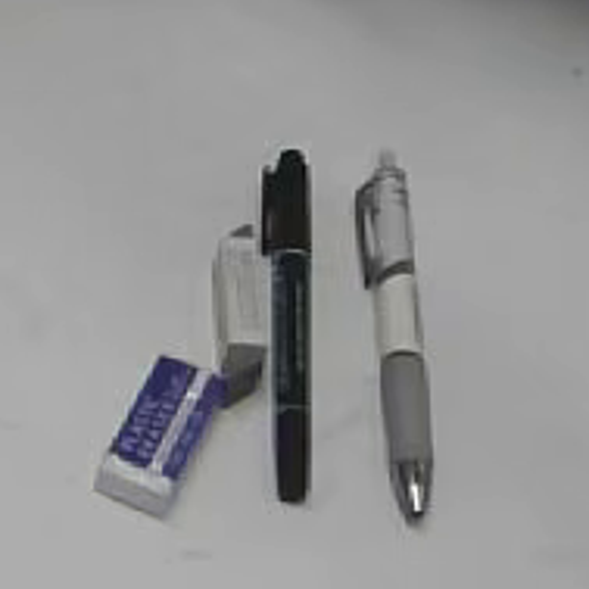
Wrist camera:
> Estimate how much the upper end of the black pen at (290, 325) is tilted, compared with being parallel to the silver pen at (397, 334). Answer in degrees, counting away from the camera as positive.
-2
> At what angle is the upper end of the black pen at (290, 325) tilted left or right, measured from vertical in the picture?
Left by 2 degrees
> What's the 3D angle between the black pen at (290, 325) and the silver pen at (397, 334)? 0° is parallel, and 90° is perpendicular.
3 degrees
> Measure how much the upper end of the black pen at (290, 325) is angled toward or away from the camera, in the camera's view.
Away by 42 degrees
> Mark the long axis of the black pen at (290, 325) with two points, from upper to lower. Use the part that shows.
(285, 151) and (296, 500)
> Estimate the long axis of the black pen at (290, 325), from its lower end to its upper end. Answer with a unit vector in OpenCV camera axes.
[-0.03, -0.73, 0.68]
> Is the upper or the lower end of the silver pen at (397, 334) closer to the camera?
Lower
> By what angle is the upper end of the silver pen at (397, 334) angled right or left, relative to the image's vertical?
Left by 6 degrees
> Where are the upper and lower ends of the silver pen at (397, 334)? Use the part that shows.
(377, 152) and (418, 518)
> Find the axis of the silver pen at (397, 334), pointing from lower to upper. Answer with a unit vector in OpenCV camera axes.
[-0.04, -0.70, 0.71]
